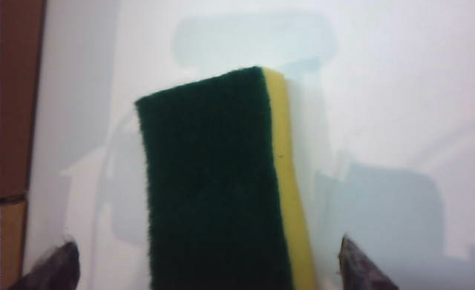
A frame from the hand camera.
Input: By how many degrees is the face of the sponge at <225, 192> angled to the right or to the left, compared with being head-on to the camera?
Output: 30 deg left.
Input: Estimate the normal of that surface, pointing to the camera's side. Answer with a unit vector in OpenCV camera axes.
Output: x=-0.46, y=0.02, z=-0.89
